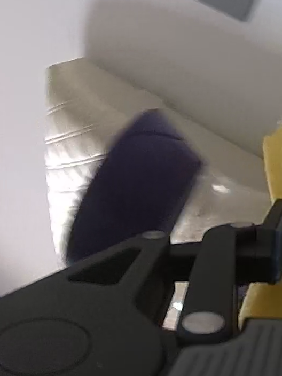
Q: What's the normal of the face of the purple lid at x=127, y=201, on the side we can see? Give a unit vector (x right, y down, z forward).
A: x=0.02, y=0.02, z=-1.00
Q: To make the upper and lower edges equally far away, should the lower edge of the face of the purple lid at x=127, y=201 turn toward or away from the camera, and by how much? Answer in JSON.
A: {"turn": "toward", "degrees": 3}
